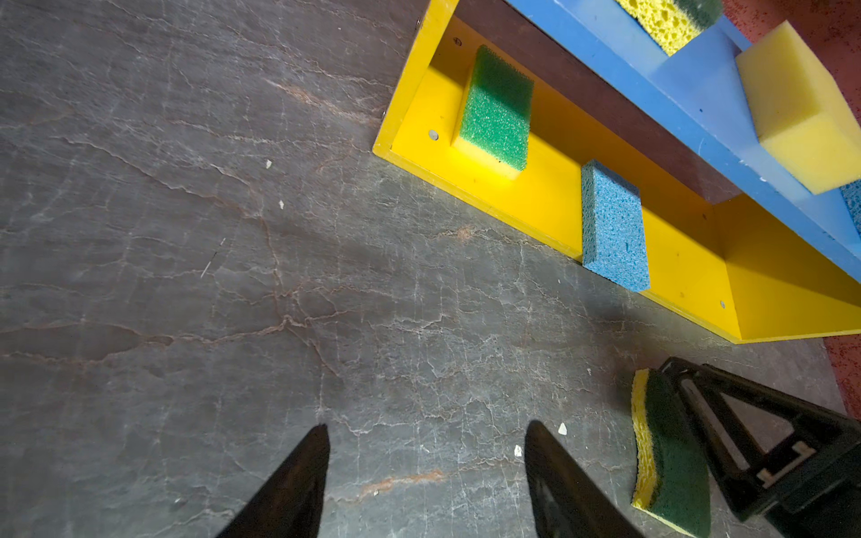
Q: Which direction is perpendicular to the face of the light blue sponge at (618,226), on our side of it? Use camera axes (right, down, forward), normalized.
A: (0.42, -0.30, -0.86)
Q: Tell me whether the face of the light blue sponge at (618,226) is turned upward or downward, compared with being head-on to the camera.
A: upward
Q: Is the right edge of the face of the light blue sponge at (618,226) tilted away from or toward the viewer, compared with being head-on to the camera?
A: away from the viewer
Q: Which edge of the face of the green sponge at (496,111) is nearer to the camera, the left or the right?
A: the left edge
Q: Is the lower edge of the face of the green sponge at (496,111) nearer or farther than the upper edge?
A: nearer
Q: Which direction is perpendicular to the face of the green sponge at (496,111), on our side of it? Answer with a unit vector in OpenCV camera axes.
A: (0.42, -0.29, -0.86)
